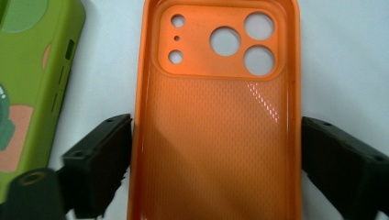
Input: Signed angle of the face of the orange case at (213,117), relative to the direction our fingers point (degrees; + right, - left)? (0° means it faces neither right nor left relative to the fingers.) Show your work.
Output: Normal (right, down, forward): (-0.03, -0.13, -0.99)
Fingers: (0.00, -0.31, 0.95)
Result: -2
